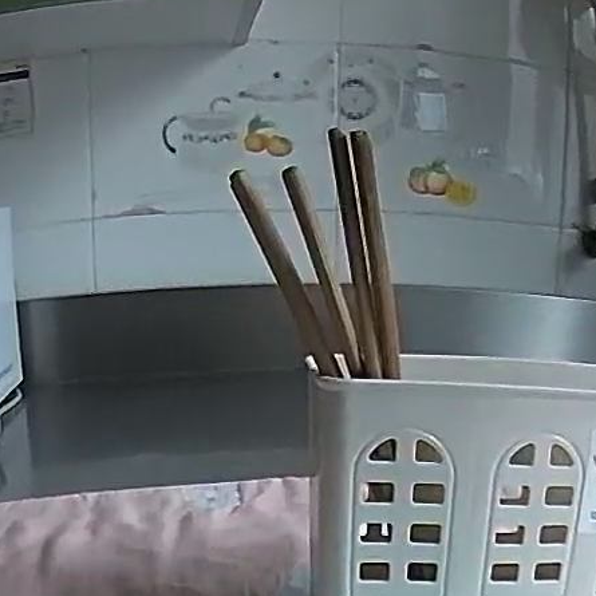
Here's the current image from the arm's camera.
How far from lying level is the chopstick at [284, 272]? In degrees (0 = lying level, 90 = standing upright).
66°.
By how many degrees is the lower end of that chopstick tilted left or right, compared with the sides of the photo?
25° right.
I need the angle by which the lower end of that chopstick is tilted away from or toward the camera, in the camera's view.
12° away.
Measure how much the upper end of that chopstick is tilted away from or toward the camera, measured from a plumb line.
7° toward.
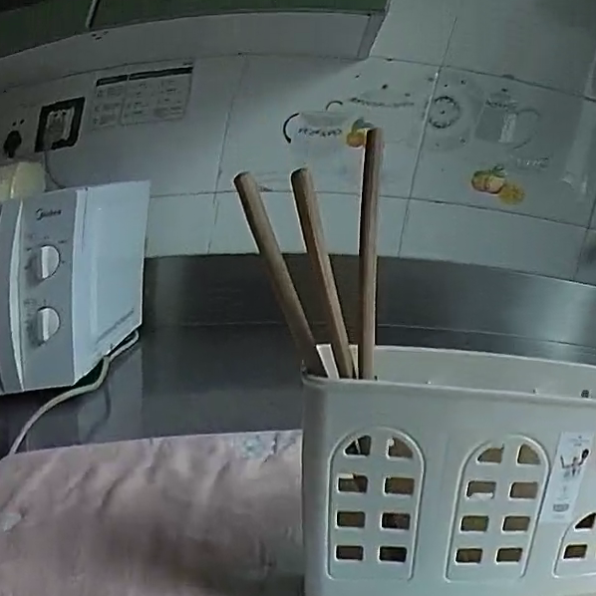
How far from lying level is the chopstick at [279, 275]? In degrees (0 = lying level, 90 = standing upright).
64°.
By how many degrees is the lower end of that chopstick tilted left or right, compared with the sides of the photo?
21° right.
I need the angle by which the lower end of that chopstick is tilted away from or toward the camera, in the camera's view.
15° away.
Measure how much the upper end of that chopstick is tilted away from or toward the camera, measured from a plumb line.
7° toward.
